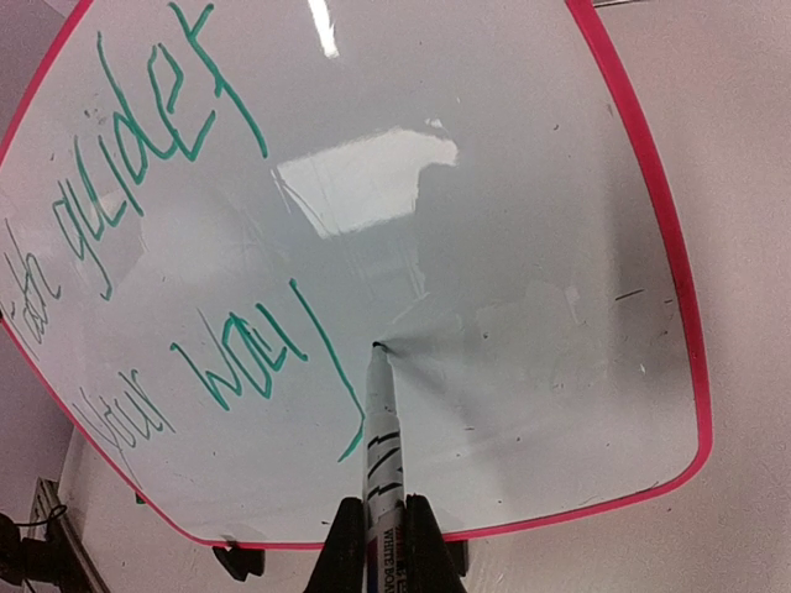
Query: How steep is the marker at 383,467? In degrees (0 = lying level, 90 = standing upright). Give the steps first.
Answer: Ends: lower 387,592; upper 378,342
Axis, upper to lower (right, down, forward): (0.05, 0.49, -0.87)
Up: (-0.53, -0.40, -0.75)
Result: 25°.
